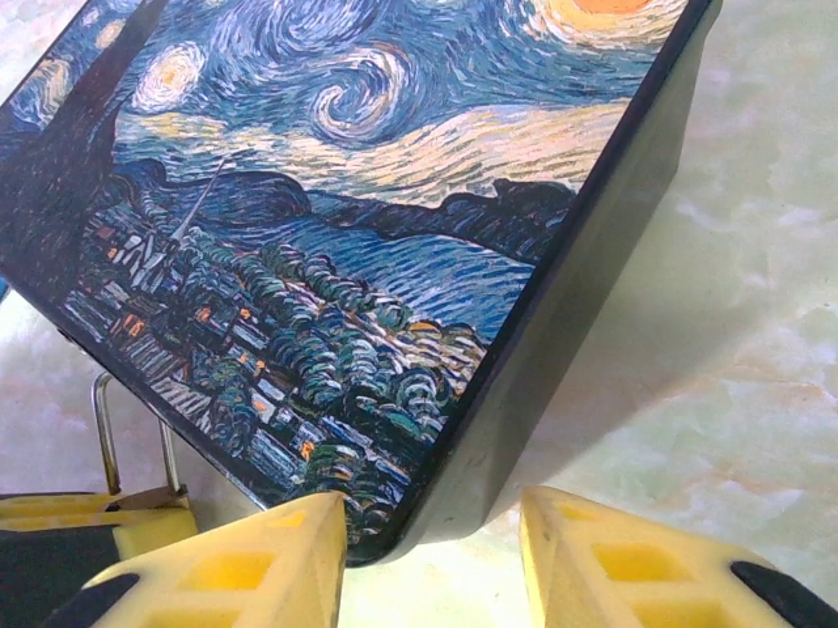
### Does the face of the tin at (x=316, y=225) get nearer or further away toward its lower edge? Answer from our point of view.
Nearer

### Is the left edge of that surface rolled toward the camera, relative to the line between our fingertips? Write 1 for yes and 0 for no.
0

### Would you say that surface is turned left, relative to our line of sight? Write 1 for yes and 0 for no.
1

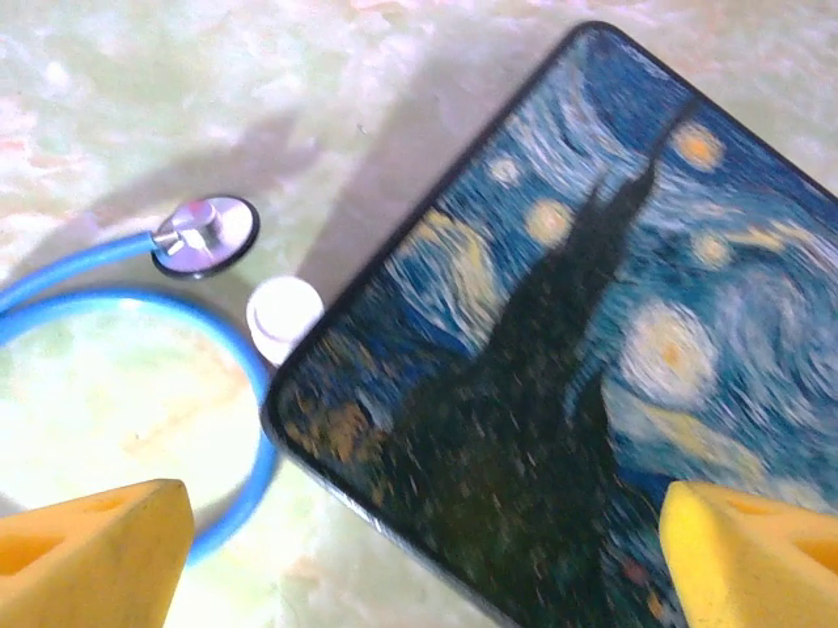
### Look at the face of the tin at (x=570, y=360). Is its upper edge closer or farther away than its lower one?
Farther away

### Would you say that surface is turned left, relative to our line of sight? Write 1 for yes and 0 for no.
0

